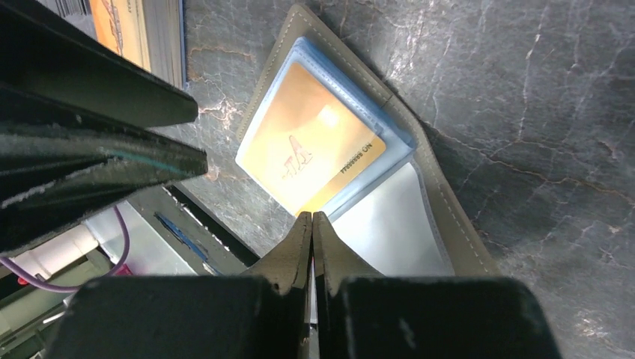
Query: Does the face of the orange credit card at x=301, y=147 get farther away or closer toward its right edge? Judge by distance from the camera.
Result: closer
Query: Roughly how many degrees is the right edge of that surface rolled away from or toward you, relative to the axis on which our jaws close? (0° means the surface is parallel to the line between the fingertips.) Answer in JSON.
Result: {"direction": "toward", "degrees": 33}
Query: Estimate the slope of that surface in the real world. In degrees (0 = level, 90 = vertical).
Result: 6 deg
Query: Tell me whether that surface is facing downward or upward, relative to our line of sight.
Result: down
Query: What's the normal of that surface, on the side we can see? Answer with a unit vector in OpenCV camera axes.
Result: x=-0.54, y=0.52, z=-0.66
